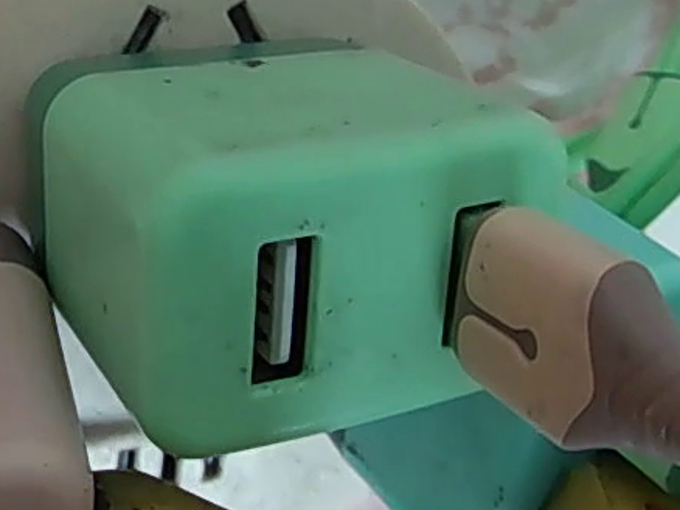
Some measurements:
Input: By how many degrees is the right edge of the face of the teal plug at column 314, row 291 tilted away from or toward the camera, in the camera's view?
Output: 28° away
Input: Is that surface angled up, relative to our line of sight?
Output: nope
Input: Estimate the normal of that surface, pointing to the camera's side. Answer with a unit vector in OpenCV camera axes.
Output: (0.46, 0.33, -0.83)
